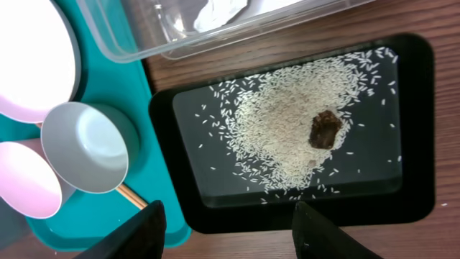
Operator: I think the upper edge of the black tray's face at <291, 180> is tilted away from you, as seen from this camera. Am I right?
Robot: no
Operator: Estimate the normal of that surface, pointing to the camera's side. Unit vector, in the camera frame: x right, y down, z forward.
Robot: [-0.19, 0.32, -0.93]
